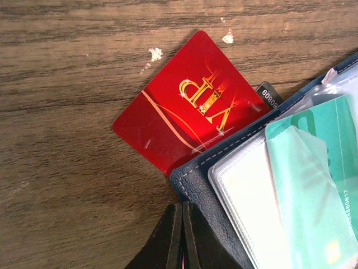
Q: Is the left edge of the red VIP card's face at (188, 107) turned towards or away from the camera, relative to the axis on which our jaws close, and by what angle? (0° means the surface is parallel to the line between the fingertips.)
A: 16 degrees towards the camera
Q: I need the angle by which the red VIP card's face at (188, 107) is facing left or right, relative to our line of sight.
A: 18 degrees right
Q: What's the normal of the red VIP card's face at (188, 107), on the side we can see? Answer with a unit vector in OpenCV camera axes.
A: x=0.26, y=0.11, z=-0.96
